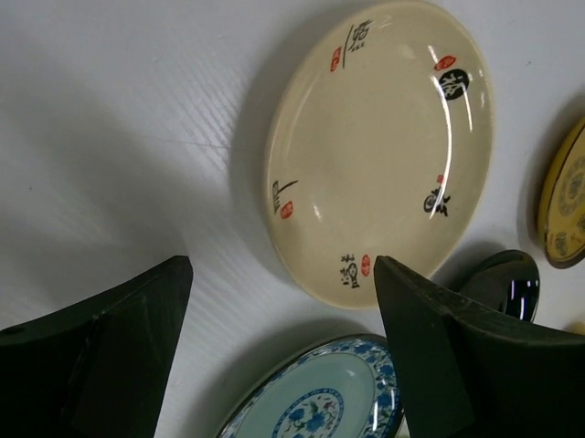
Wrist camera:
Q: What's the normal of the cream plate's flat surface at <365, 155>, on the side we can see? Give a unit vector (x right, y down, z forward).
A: x=0.49, y=0.28, z=-0.82
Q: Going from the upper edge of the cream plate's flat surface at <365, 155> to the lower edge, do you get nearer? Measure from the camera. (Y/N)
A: N
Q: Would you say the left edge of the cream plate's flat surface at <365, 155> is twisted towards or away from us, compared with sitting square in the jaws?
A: towards us
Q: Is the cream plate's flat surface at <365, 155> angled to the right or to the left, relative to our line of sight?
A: to the right
